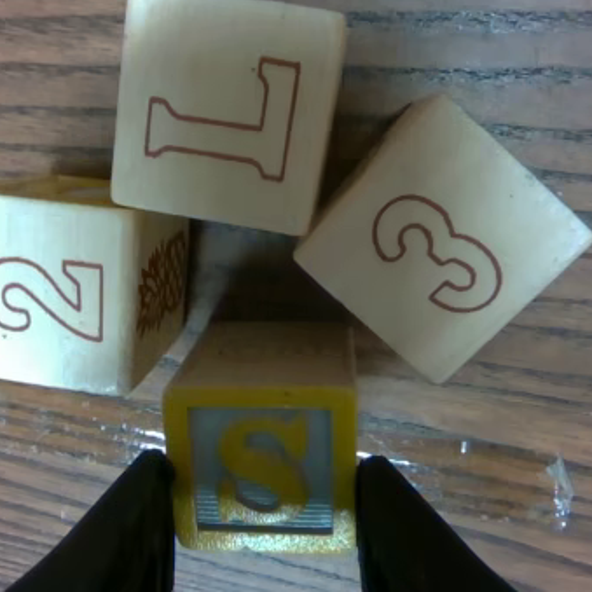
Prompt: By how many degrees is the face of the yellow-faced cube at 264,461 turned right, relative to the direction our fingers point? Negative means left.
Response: -4

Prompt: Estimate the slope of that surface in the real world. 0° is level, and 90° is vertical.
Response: 7°

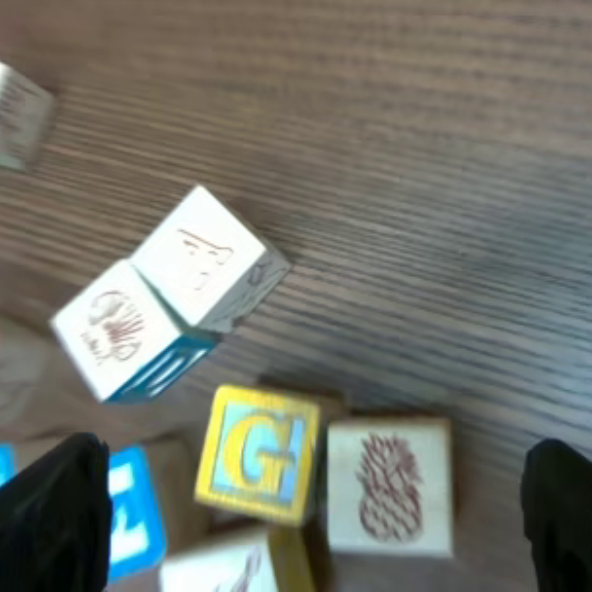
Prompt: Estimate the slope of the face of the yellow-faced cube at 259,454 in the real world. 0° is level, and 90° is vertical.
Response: 1°

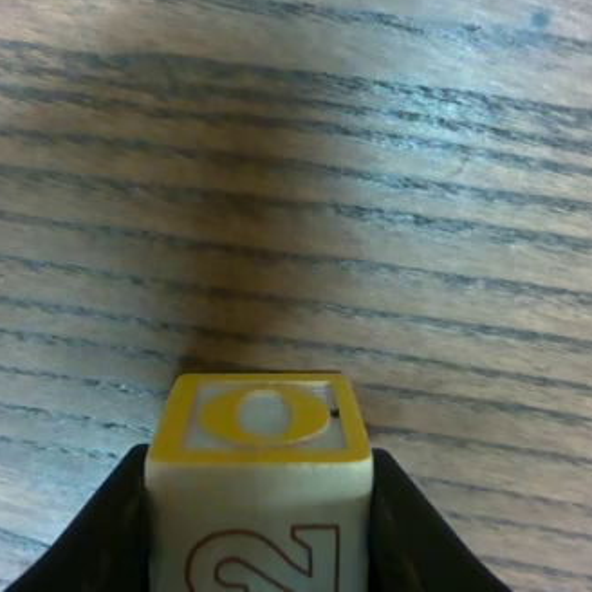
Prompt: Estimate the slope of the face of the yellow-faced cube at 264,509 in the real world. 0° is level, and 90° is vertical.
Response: 3°

